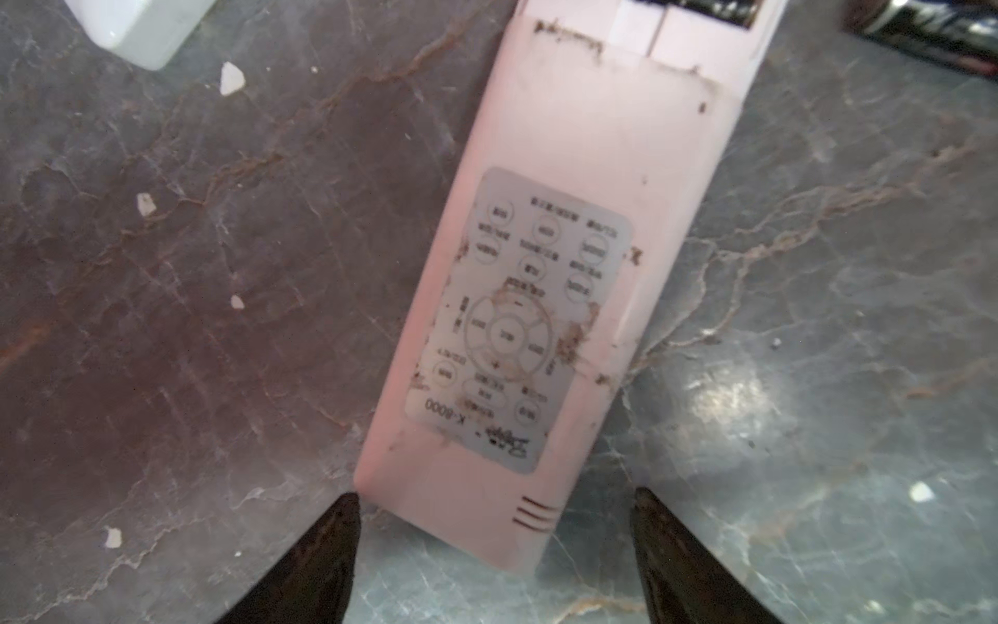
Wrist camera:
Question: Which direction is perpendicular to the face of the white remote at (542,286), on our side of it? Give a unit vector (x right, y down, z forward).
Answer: [-0.14, 0.08, -0.99]

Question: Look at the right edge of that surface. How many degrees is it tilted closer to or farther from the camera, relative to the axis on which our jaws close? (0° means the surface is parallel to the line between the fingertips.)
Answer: 9° closer to the camera.

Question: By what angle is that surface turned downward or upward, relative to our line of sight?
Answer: 1° downward.

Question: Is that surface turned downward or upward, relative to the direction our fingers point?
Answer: Upward.

